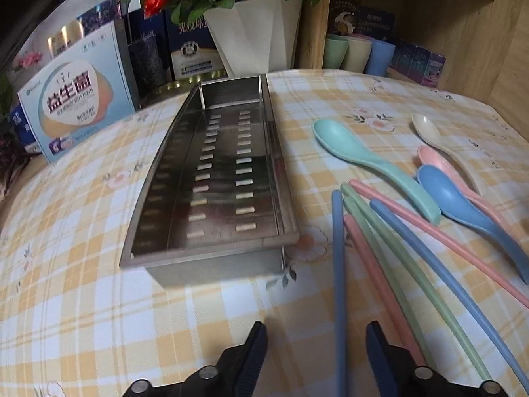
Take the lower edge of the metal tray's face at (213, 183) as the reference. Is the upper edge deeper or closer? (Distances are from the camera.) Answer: deeper
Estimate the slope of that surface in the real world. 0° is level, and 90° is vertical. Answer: 1°
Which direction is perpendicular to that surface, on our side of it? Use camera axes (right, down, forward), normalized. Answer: (-0.07, -0.71, -0.70)
